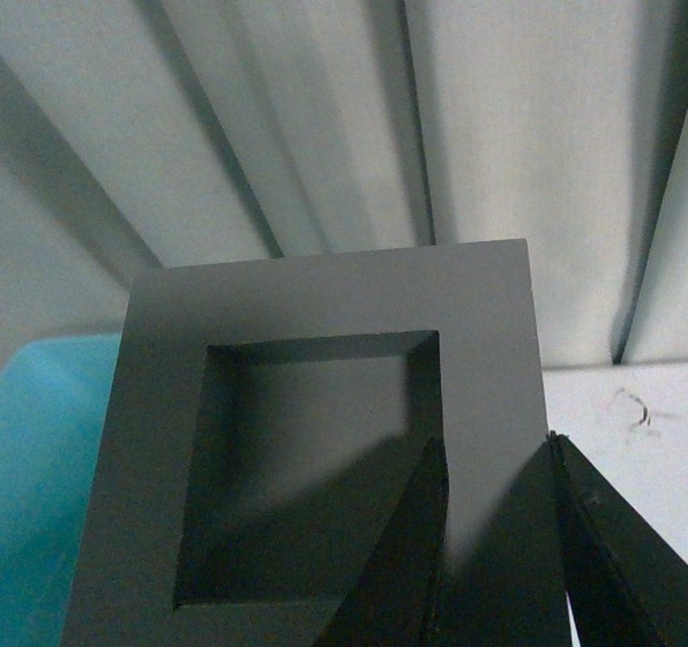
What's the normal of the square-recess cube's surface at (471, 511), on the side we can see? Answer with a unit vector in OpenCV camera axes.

(-0.24, -0.39, -0.89)

